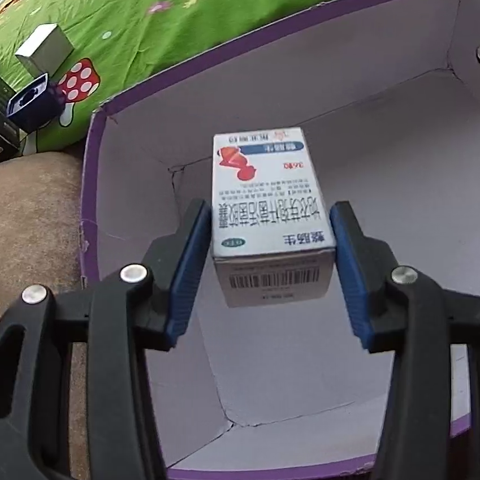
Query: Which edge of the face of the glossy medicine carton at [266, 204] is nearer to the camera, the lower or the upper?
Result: The lower edge
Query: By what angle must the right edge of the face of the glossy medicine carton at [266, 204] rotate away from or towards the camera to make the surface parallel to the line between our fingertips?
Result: Turn it away from the camera by 3 degrees
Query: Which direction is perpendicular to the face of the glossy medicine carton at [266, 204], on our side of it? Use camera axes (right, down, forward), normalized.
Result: x=-0.13, y=-0.49, z=-0.86
